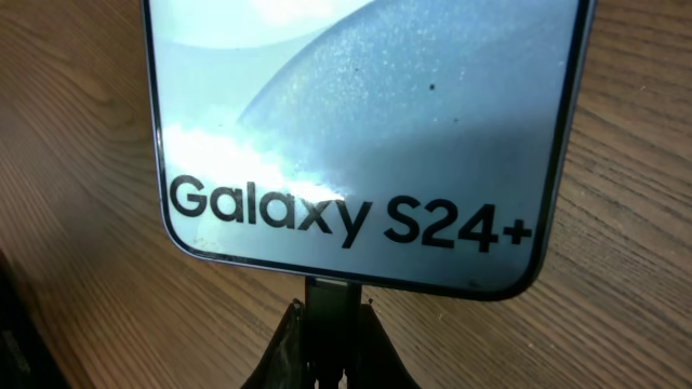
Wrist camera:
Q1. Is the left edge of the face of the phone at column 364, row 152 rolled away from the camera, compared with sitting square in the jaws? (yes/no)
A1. yes

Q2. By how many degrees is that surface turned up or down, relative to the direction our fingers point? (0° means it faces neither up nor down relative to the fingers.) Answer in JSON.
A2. {"direction": "up", "degrees": 10}

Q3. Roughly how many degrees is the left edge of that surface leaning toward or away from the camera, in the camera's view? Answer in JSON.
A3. {"direction": "away", "degrees": 7}

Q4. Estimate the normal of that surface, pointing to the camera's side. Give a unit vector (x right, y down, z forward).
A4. [-0.17, 0.25, -0.95]

